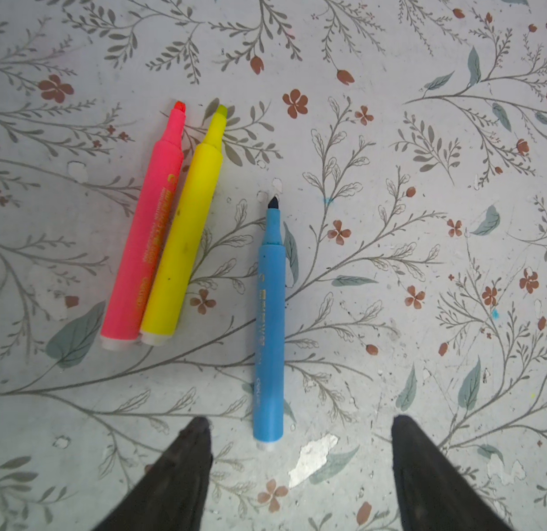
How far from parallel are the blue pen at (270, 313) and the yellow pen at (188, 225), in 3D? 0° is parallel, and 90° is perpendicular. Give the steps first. Ends: upper (274, 197); lower (266, 444)
Axis, lower to upper (right, down, forward): x=0.03, y=-0.99, z=0.12
Other ends: upper (223, 105); lower (153, 345)
Other axis, lower to upper: x=0.24, y=-0.96, z=0.14
Result: 12°
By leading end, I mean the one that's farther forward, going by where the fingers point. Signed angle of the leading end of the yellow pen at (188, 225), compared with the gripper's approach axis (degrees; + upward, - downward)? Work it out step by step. Ends: upper (223, 105); lower (153, 345)
Axis, lower to upper (right, down, forward): x=0.24, y=-0.96, z=0.14
Fingers: x=0.08, y=-0.46, z=0.89
Result: 53
